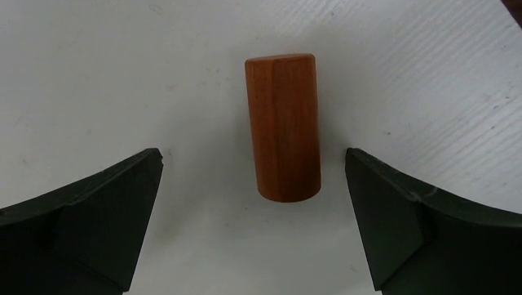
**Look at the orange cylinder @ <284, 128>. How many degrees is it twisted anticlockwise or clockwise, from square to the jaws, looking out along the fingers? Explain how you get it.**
Ends: upper <280, 54>; lower <288, 202>
Axis, lower to upper (right, down, forward): (-0.07, -0.93, -0.36)
Fingers: (0.00, -0.83, 0.56)
Result: Anticlockwise by 4 degrees

